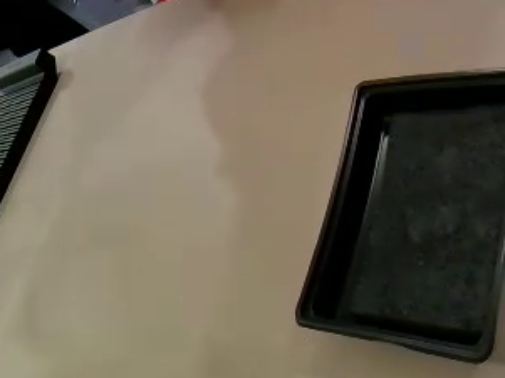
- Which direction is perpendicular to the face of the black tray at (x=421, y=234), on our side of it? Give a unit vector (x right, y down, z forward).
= [-0.60, -0.50, -0.62]
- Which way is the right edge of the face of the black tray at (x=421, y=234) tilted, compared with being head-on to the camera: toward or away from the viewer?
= toward the viewer
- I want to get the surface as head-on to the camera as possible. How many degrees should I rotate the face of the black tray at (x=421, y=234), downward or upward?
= turn it downward by 31°
